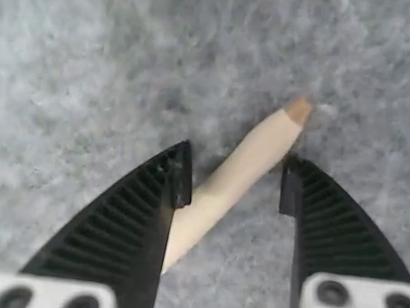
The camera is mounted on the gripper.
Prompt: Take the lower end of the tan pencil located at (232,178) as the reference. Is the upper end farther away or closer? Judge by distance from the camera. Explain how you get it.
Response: Ends: upper (304,99); lower (154,264)
Axis, lower to upper (right, down, forward): (0.62, -0.70, -0.34)
Result: closer

